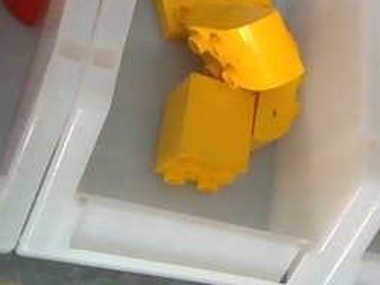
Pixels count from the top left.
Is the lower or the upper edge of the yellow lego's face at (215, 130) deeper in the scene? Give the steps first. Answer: Normal (right, down, forward): [0.35, -0.27, -0.90]
Result: the upper edge
